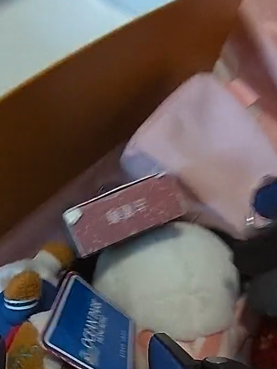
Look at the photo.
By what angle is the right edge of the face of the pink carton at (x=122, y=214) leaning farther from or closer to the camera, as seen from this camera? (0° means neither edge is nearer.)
Farther from the camera by 12 deg.

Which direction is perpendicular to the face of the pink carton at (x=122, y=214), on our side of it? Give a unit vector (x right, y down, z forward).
x=0.24, y=-0.14, z=-0.96

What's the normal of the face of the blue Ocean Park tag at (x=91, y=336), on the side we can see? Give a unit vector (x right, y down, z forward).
x=0.56, y=-0.80, z=-0.22

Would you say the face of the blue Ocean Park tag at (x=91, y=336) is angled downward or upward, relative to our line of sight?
Upward.

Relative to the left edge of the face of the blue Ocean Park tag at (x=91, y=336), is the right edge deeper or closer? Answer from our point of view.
Deeper.

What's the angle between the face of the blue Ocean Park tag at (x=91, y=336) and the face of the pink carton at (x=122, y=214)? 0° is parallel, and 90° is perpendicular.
63 deg.

